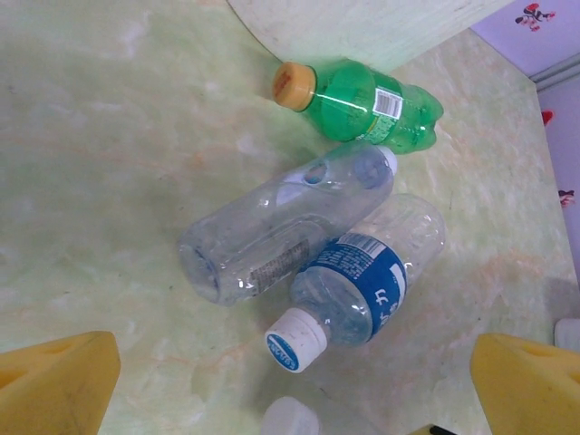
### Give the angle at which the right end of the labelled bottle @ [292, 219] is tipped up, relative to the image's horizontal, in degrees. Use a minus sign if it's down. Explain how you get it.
Ends: right [393, 154]; left [192, 284]
Result: 33

